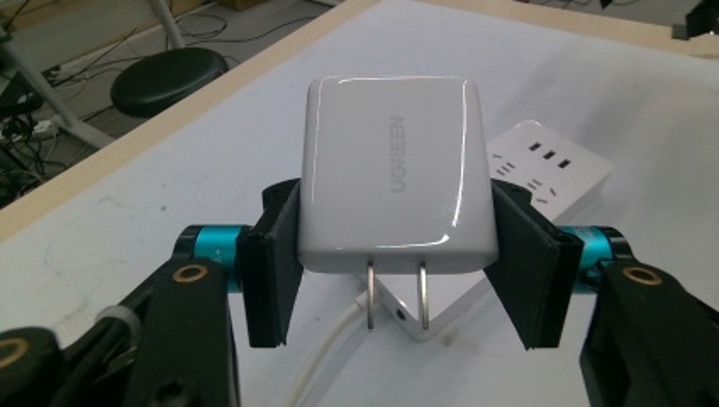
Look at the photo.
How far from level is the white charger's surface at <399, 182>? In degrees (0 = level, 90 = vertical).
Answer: 20°
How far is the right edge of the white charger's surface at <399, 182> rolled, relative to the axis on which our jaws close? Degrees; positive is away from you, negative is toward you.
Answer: -1
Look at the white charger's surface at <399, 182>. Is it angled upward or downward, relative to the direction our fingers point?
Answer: Up
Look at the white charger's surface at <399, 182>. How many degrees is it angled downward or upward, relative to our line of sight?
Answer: Up by 25°
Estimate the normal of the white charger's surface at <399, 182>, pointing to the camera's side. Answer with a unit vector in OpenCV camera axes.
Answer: [-0.02, -0.37, -0.93]
